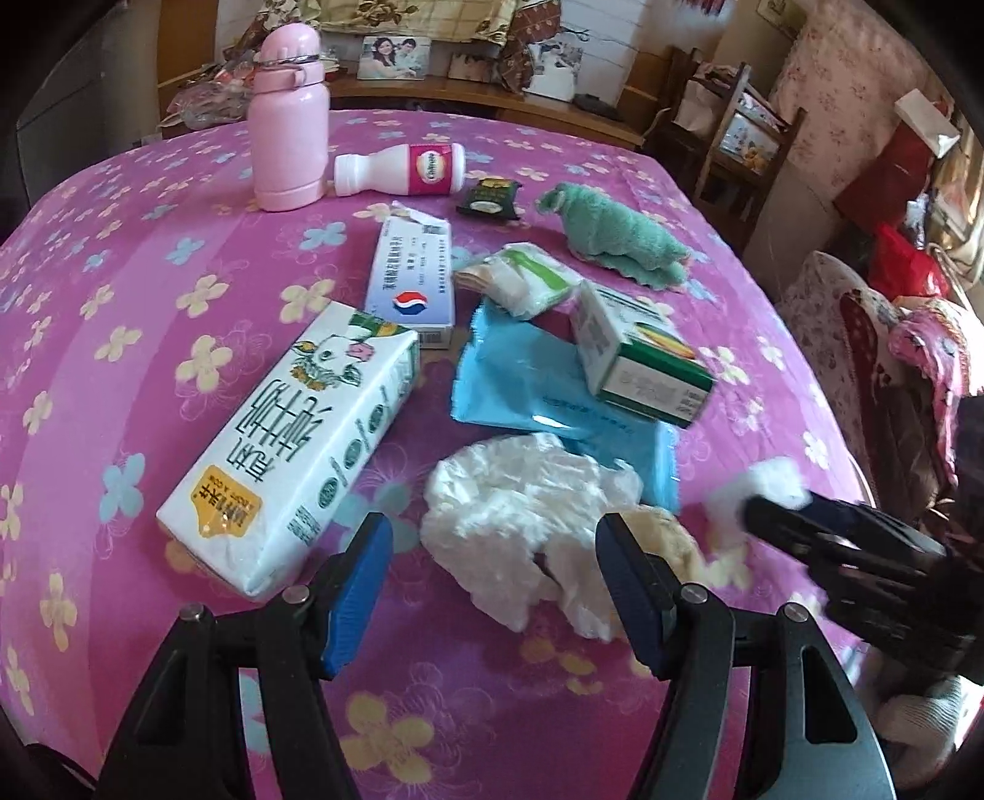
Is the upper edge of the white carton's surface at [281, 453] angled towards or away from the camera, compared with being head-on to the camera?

away

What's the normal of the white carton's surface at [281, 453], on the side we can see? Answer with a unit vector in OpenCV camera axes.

x=0.21, y=-0.58, z=-0.79

